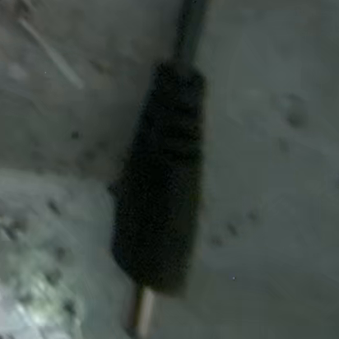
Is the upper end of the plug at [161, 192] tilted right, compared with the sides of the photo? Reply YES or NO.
YES
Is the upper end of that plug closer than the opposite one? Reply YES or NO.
YES
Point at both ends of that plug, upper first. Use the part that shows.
[181, 63] and [138, 338]
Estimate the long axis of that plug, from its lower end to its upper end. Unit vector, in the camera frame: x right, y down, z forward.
(0.24, -0.83, -0.50)
